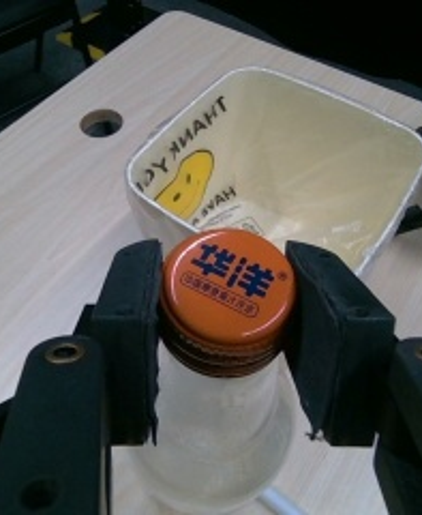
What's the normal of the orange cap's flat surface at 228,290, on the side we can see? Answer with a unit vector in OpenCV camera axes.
[0.07, -0.59, -0.80]

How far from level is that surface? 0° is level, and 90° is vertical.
3 degrees

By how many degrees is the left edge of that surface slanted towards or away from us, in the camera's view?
7 degrees towards us

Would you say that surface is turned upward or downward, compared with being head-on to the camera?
upward

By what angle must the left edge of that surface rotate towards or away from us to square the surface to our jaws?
turn it 1 degree away from us

